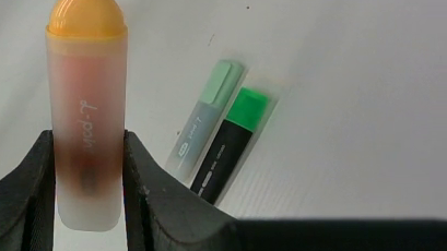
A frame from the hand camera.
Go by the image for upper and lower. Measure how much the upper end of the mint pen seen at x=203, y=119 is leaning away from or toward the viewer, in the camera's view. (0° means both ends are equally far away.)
4° away

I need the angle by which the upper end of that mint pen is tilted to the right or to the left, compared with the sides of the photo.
27° right

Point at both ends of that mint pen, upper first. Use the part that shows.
x=232, y=60 and x=174, y=177

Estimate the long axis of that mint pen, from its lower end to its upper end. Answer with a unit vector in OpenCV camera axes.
(0.44, -0.90, 0.07)

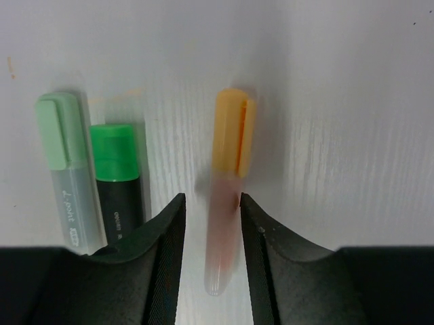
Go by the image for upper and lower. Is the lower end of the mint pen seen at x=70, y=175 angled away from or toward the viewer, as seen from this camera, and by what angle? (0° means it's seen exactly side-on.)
15° away

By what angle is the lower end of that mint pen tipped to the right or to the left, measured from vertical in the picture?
11° right

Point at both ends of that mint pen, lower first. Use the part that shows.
x=86, y=255 and x=54, y=92

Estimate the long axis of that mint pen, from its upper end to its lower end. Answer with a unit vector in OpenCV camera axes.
(0.04, 0.97, 0.25)

